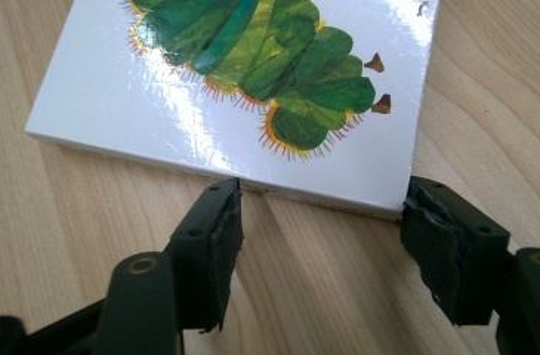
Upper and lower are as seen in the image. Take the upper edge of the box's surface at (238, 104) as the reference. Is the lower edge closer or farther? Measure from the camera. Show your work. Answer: Normal (right, down, forward): x=-0.15, y=-0.24, z=-0.96
Result: closer
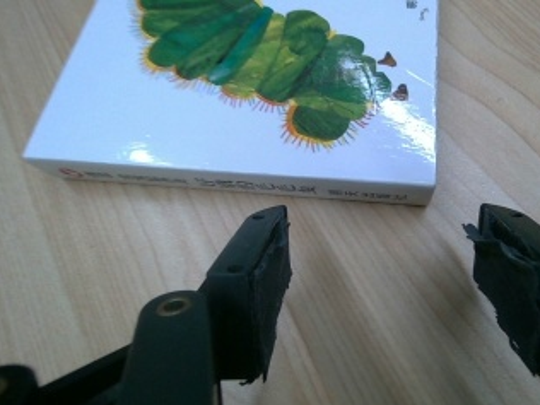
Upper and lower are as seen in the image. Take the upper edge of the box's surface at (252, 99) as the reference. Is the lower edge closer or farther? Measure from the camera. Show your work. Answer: Normal (right, down, forward): x=-0.25, y=-0.35, z=-0.90
Result: closer
